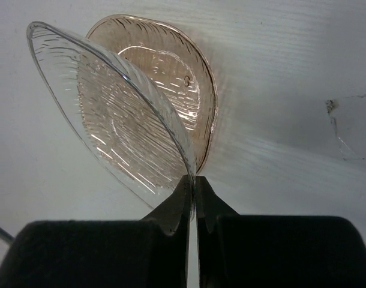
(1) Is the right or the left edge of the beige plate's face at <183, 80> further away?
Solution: left
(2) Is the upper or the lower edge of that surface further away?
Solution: lower
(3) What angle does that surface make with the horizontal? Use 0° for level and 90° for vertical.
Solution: 7 degrees
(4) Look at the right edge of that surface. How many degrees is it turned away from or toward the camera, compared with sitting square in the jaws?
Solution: toward by 20 degrees
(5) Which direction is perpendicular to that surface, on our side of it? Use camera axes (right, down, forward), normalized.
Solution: x=-0.38, y=0.38, z=-0.84
